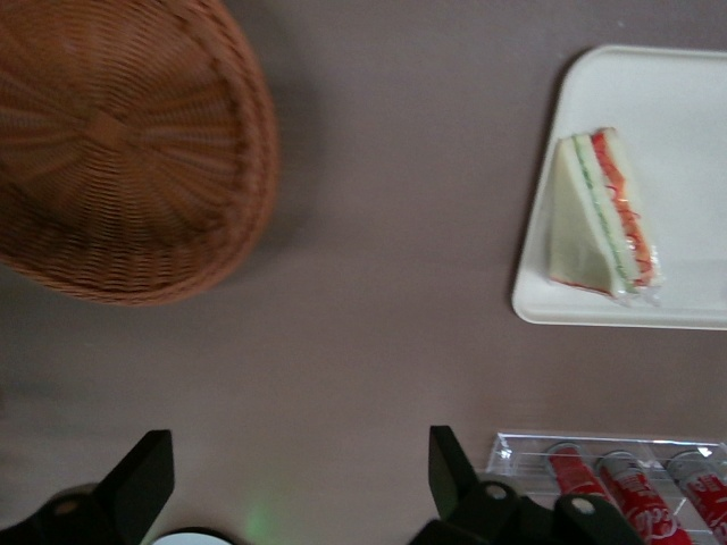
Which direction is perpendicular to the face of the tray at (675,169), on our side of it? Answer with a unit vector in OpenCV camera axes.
(0.02, 0.45, -0.89)
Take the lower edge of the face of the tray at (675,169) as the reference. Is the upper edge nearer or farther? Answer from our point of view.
Nearer
